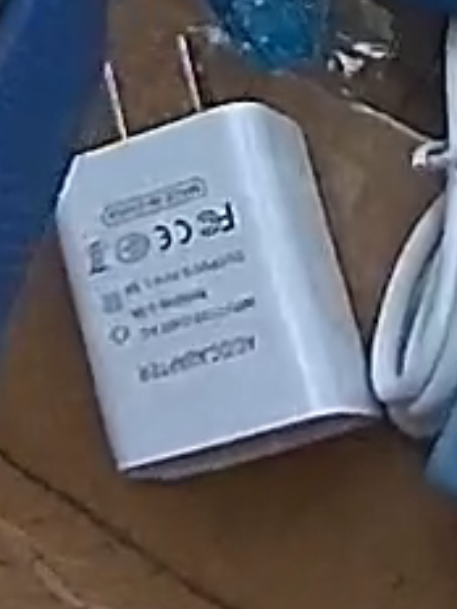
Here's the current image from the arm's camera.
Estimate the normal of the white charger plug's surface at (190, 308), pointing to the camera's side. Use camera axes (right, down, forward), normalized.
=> x=-0.39, y=-0.12, z=-0.91
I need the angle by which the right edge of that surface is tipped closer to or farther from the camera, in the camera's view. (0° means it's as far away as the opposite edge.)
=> Closer to the camera by 25 degrees
